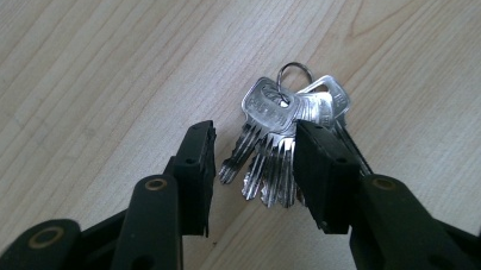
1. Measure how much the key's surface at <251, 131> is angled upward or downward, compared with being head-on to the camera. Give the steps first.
Normal (right, down, forward): (-0.06, -0.01, -1.00)
Result: up by 1°
